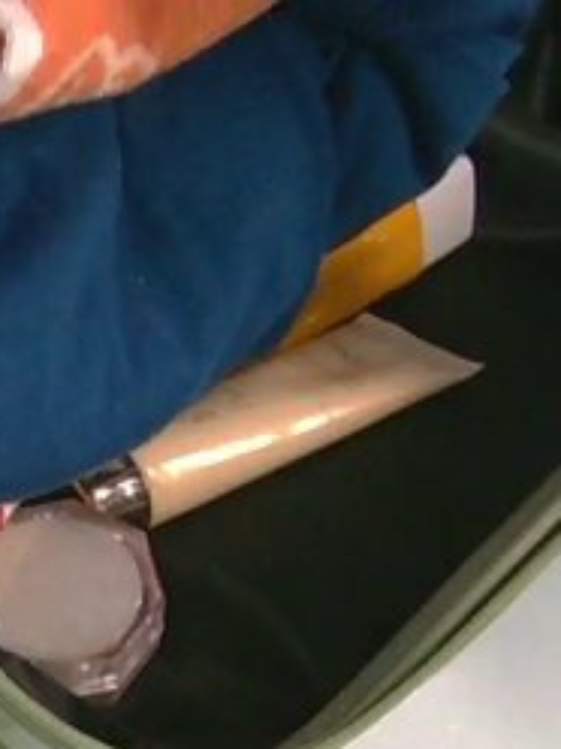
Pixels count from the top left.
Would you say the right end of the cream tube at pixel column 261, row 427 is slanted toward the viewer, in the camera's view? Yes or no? no
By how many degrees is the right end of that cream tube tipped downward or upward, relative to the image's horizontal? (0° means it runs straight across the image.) 28° upward
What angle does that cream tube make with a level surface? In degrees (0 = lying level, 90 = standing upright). 4°
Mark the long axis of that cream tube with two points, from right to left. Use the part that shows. column 457, row 323 and column 90, row 516
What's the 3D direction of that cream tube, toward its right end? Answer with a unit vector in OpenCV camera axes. (0.70, -0.35, 0.62)
